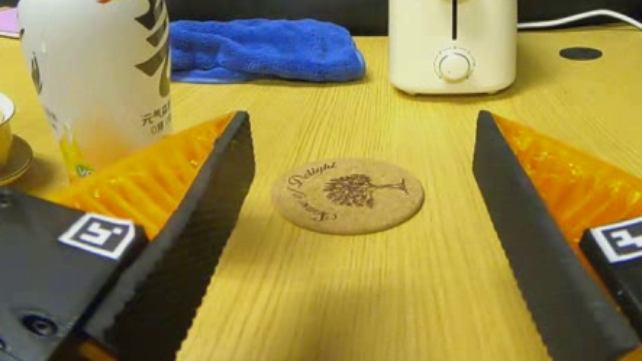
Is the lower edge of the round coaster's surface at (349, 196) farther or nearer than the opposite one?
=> Nearer
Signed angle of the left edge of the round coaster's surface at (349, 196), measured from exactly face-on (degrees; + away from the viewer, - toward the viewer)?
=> 2
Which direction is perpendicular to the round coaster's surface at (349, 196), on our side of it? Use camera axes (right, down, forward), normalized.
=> x=-0.04, y=-0.81, z=-0.58
